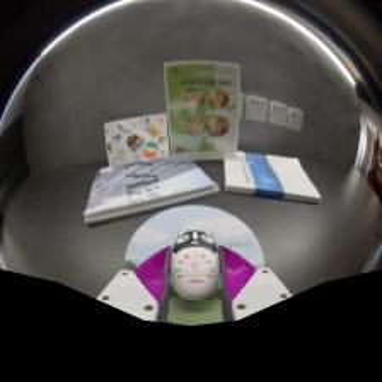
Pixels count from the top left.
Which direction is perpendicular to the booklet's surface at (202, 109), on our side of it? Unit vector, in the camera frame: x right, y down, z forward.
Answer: x=0.04, y=0.59, z=-0.81
